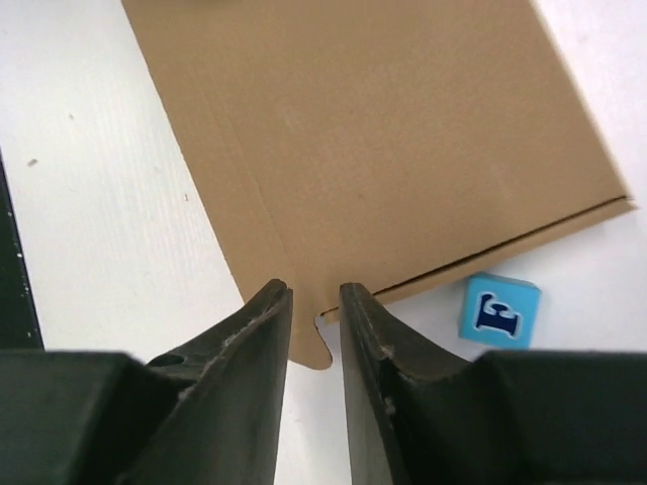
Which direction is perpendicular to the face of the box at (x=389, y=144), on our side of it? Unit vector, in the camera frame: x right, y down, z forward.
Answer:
[-0.28, 0.07, -0.96]
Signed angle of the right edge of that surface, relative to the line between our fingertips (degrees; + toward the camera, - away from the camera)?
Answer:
17
